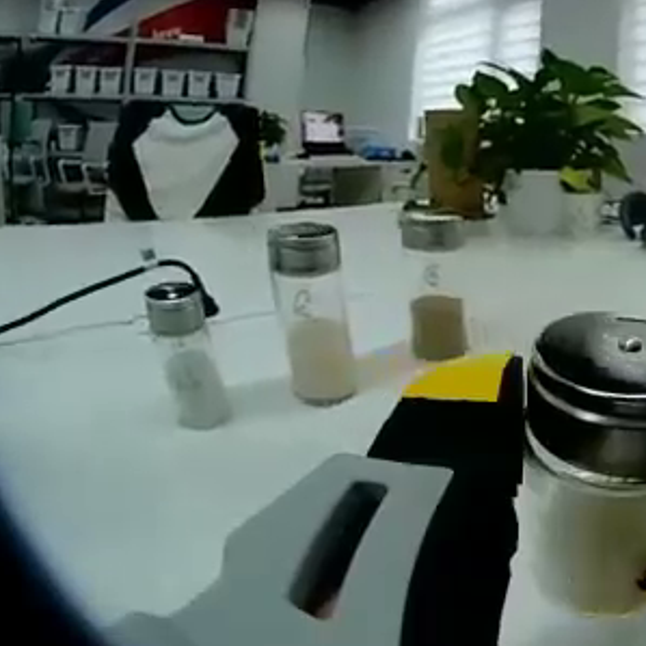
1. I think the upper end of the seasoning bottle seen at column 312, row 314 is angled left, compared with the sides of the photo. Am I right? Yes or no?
yes
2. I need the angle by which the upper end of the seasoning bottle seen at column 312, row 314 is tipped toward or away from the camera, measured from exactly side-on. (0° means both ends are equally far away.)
toward by 22°
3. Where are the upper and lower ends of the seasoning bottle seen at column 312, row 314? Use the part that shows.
column 302, row 224 and column 331, row 403
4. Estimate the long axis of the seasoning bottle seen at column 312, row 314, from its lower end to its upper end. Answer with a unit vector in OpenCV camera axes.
x=-0.11, y=-0.92, z=-0.38
